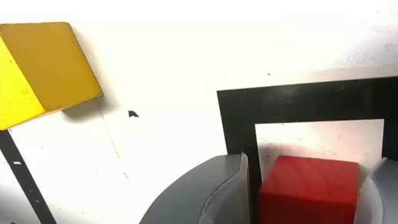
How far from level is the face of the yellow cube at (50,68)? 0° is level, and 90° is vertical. 89 degrees.
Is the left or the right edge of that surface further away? The right edge.
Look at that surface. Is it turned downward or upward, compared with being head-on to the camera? Upward.
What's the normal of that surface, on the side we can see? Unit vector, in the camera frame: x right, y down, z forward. [0.82, -0.24, -0.51]
